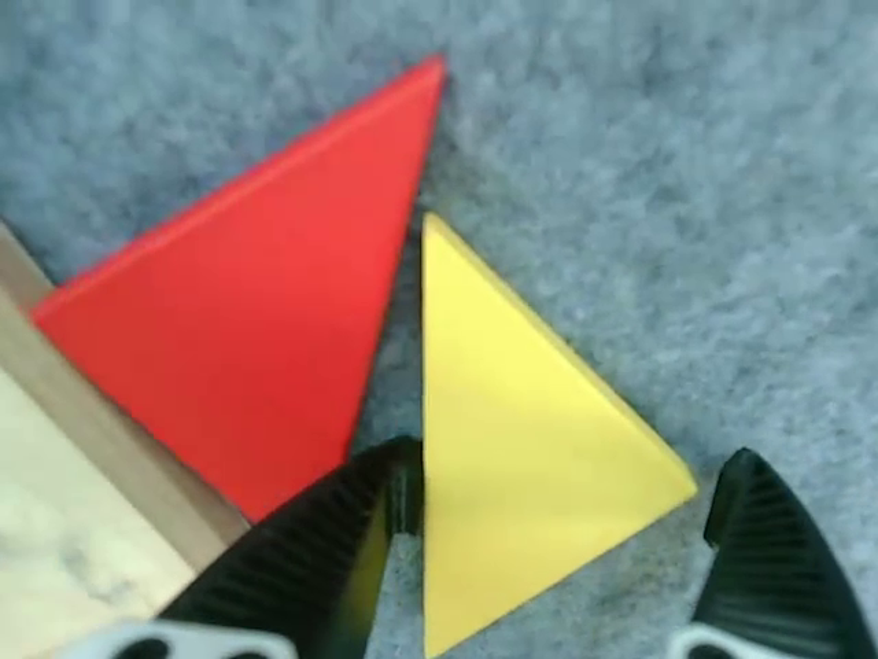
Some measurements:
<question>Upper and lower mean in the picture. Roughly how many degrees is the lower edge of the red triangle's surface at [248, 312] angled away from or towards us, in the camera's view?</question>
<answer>30 degrees away from us</answer>
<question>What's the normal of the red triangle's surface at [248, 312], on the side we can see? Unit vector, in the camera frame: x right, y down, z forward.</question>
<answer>(-0.01, 0.51, -0.86)</answer>
